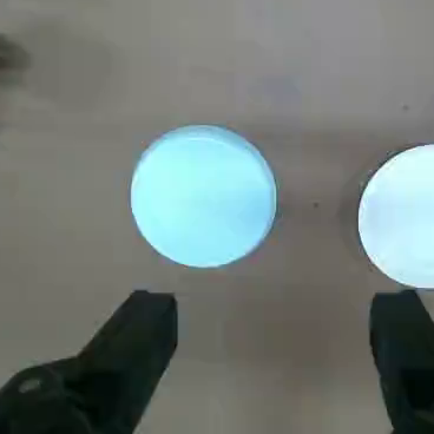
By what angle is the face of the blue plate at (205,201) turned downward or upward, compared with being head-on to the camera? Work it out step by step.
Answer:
Normal (right, down, forward): (-0.18, 0.30, -0.94)
Result: downward by 16 deg
